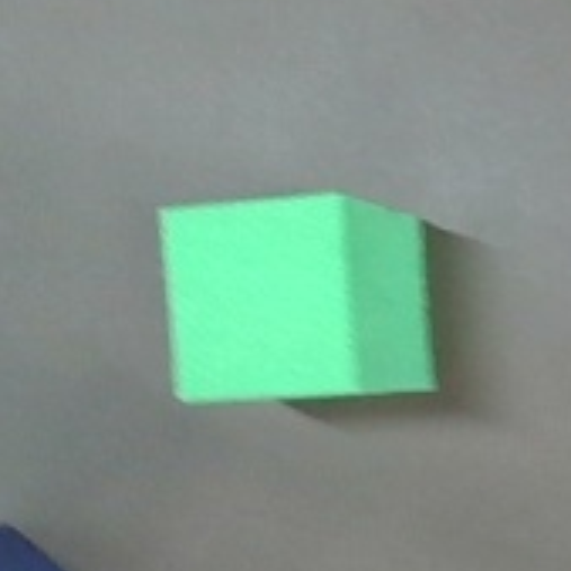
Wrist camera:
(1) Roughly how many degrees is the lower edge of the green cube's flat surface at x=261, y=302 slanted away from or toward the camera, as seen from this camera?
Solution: 2 degrees toward.
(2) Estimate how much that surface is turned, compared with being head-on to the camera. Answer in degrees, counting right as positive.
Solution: -28
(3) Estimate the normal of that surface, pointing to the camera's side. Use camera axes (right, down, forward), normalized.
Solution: x=-0.46, y=-0.05, z=-0.89
